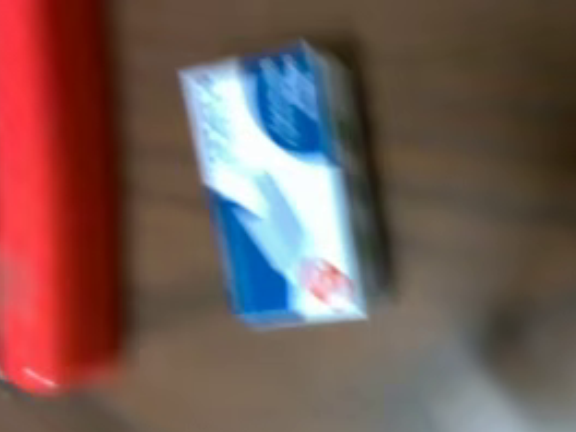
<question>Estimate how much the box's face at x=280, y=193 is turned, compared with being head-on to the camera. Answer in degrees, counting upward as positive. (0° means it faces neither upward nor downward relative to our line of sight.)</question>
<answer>2</answer>
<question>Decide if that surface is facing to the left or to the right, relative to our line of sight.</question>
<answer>To the left</answer>
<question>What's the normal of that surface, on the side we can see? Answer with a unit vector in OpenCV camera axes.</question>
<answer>[-0.53, -0.01, -0.85]</answer>
